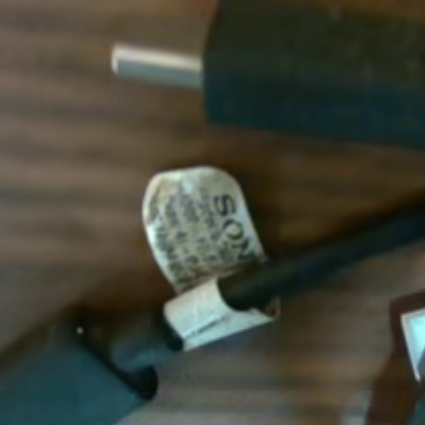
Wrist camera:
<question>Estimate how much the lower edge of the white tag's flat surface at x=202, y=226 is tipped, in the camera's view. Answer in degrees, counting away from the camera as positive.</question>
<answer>24</answer>
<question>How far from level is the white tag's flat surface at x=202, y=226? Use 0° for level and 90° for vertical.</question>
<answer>0 deg</answer>
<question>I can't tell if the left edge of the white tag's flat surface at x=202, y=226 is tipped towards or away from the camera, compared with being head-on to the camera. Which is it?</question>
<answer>Away from the camera</answer>
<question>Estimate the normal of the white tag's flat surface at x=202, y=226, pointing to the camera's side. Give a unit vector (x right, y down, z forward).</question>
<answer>x=-0.18, y=0.38, z=-0.91</answer>
